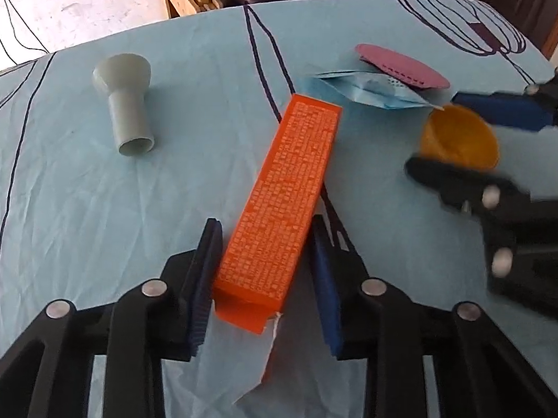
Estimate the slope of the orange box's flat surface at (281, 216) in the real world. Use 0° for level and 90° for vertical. 1 degree
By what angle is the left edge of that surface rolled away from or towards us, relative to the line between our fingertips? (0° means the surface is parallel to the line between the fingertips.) 3 degrees away from us
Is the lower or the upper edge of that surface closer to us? The lower edge
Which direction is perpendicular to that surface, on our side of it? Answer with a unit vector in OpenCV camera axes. [0.01, -0.45, -0.89]
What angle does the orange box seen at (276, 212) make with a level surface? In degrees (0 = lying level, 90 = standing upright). 0 degrees
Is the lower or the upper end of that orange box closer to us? The lower end
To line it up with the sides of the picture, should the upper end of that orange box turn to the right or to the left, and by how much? Turn it 20 degrees to the left
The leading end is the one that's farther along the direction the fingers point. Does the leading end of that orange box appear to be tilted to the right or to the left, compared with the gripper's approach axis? To the right
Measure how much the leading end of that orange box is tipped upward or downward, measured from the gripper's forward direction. 38 degrees upward
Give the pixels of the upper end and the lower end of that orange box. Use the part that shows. (315, 98) and (234, 325)
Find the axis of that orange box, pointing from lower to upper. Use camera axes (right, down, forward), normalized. [0.30, -0.85, 0.43]
